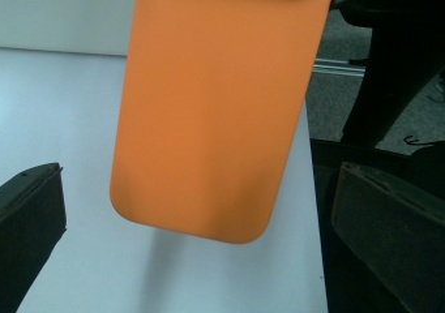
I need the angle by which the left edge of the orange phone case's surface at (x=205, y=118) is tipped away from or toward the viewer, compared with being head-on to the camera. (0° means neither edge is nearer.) Toward by 1°
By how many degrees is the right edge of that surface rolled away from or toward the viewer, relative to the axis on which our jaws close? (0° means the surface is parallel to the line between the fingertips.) Toward by 7°
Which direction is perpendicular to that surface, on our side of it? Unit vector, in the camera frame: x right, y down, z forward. x=0.07, y=0.22, z=-0.97
